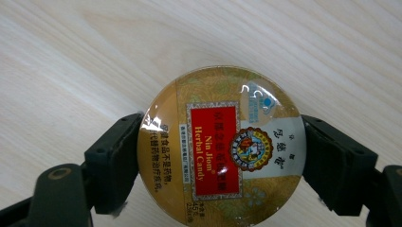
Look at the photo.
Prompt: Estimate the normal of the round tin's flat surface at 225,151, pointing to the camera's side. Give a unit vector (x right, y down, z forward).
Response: (0.04, 0.09, -1.00)

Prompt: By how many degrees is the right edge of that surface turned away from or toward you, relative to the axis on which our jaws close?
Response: away by 2 deg

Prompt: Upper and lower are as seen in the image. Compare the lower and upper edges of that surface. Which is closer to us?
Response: upper

